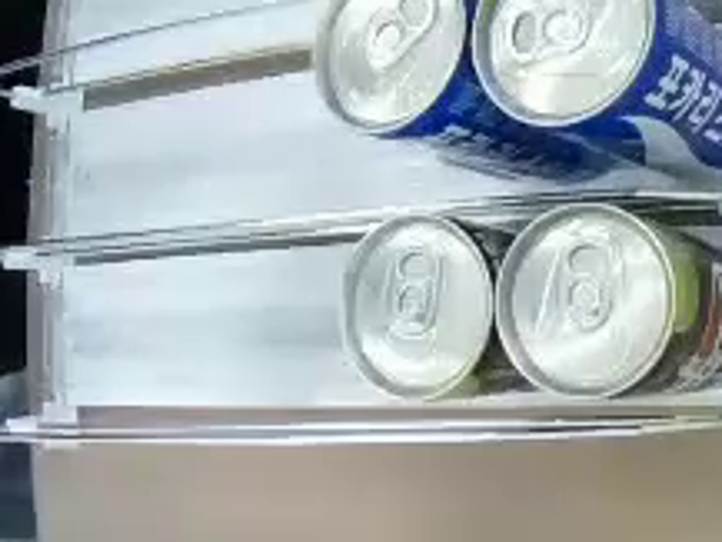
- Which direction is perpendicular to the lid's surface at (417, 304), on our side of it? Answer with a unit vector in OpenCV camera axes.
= x=-0.55, y=-0.07, z=-0.83
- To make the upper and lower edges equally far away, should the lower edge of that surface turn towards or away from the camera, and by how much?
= turn it 3° away from the camera
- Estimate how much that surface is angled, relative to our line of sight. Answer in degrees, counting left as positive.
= 31
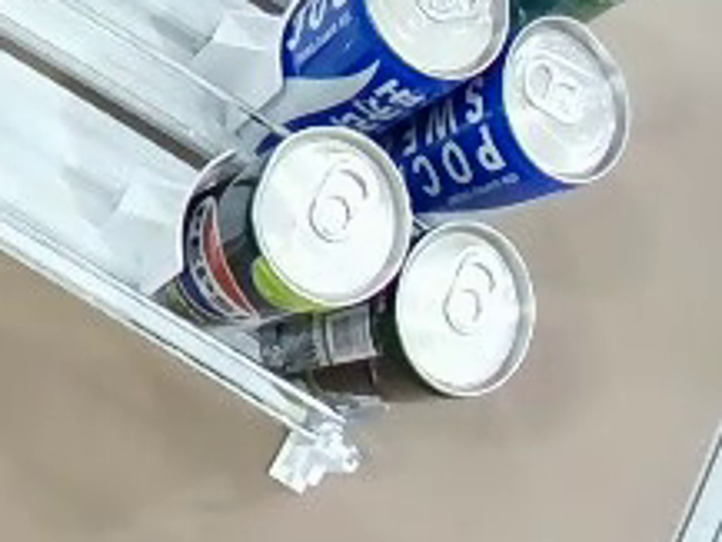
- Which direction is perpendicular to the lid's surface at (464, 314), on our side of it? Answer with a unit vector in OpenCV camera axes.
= x=0.49, y=-0.08, z=-0.87
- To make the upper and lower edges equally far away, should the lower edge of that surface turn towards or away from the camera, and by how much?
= turn it 3° away from the camera
